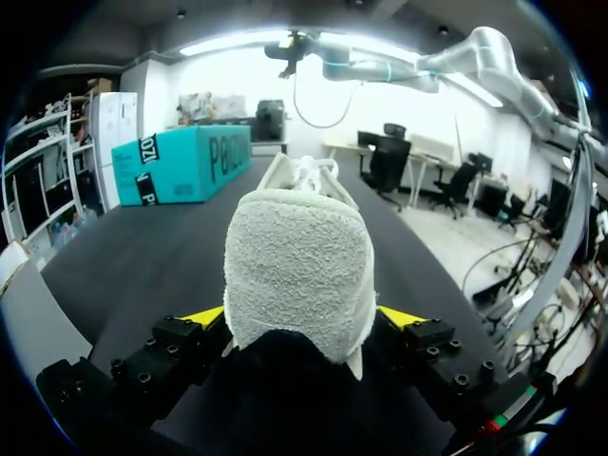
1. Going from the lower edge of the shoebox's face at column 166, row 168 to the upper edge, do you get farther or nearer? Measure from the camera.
Nearer
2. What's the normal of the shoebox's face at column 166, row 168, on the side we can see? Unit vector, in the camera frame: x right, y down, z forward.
x=0.03, y=0.48, z=-0.88
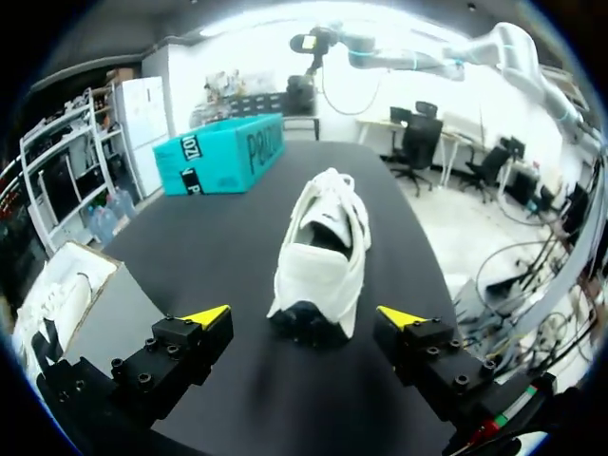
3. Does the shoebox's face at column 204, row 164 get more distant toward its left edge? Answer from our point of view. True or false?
True
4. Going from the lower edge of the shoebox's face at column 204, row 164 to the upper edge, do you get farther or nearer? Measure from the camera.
Nearer
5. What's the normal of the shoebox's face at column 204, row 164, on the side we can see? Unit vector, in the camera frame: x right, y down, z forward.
x=-0.13, y=0.60, z=-0.79
